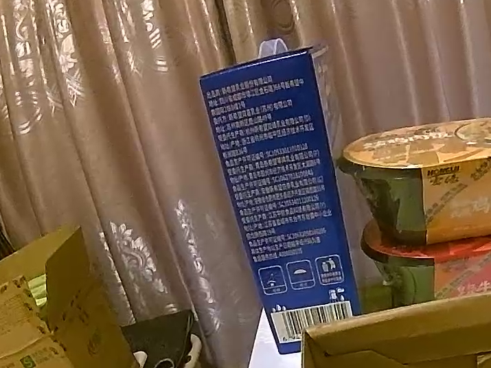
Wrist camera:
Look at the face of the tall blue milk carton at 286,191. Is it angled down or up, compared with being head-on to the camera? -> Down
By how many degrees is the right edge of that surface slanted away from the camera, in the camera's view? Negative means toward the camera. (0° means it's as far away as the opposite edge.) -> -7
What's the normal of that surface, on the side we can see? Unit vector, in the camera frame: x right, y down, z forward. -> x=-0.19, y=0.30, z=-0.93
